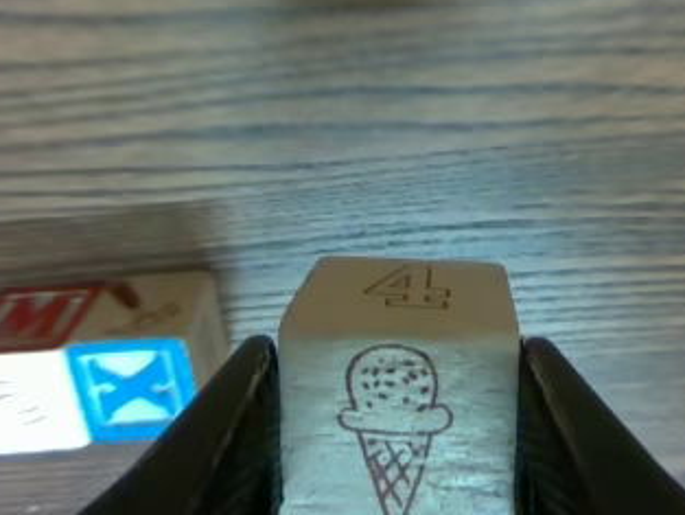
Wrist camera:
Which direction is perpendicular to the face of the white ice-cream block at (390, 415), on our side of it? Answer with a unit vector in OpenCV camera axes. x=-0.14, y=0.27, z=-0.95
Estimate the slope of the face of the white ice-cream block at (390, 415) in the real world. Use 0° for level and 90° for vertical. 16 deg.
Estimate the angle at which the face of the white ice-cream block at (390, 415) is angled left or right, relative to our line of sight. Left by 5 deg.
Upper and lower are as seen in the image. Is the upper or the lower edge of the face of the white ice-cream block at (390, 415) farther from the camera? The lower edge.
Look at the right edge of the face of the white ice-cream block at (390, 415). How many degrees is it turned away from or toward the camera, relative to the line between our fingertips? Toward the camera by 3 deg.
